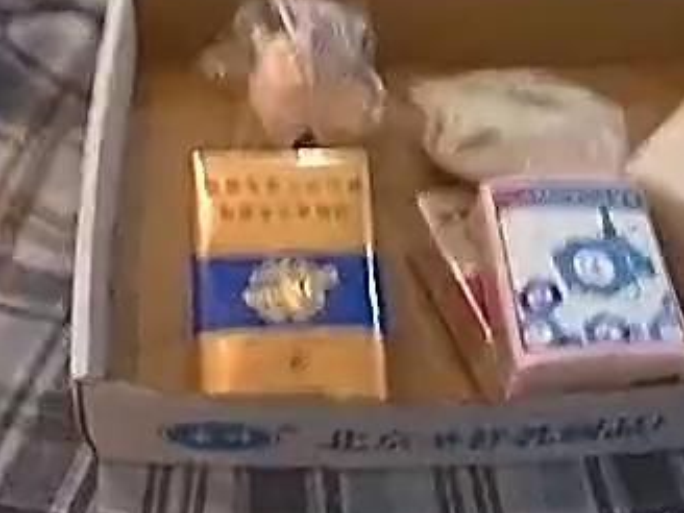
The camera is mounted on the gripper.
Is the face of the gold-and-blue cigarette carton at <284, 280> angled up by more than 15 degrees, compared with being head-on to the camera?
yes
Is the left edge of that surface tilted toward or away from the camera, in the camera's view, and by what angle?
0 degrees
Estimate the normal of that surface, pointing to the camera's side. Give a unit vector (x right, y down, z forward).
x=0.04, y=-0.42, z=-0.91
